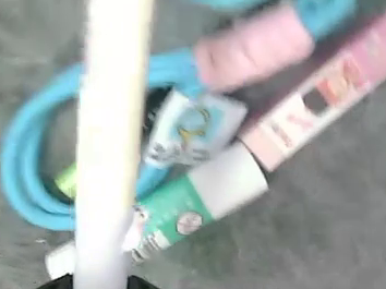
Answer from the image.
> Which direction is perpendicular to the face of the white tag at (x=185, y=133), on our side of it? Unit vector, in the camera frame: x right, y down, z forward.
[0.21, 0.34, -0.92]
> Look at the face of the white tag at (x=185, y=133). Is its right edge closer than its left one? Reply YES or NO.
NO
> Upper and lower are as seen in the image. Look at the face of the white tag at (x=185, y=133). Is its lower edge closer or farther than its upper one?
farther
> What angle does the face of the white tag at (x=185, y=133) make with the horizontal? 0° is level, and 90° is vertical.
10 deg
